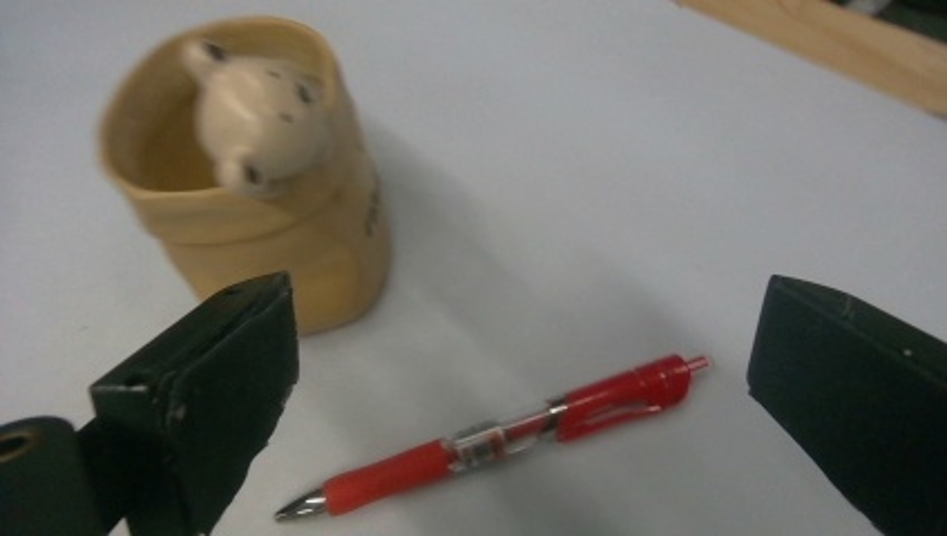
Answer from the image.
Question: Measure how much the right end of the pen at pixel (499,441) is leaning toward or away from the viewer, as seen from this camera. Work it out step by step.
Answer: Ends: right (712,369); left (275,514)
Axis, left to right (right, down, forward): (0.95, -0.26, 0.14)
Result: 6° away from the viewer

